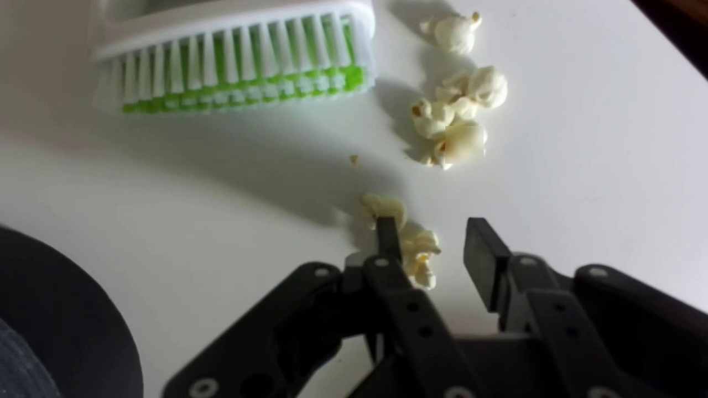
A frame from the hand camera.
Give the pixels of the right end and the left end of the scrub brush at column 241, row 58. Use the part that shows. column 375, row 48 and column 85, row 70
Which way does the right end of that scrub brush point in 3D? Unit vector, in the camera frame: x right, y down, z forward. [1.00, -0.07, -0.03]
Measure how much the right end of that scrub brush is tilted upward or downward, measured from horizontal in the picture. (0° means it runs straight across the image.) 4° up
